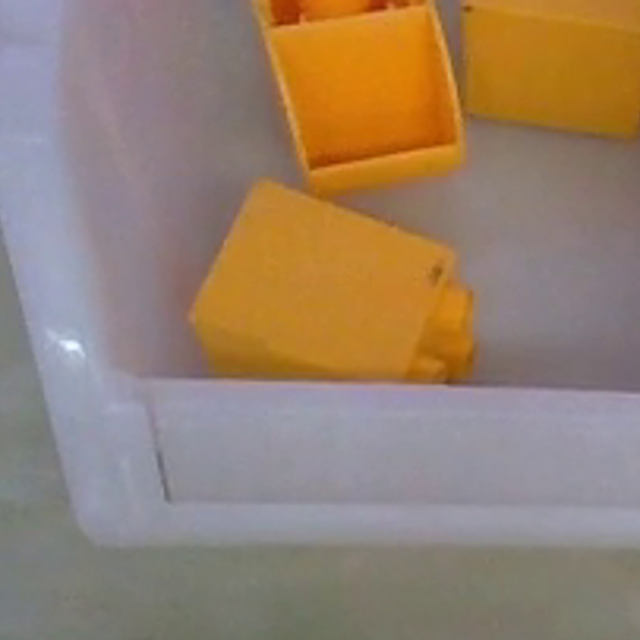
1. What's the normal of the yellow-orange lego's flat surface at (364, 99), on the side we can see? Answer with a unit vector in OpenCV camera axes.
(0.14, 0.60, -0.79)
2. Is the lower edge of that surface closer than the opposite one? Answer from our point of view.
No
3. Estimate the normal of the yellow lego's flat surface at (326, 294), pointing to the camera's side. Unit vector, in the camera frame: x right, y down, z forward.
(-0.12, -0.52, -0.85)
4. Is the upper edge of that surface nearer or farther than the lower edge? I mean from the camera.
Farther
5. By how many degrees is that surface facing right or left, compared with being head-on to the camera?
Left by 8 degrees
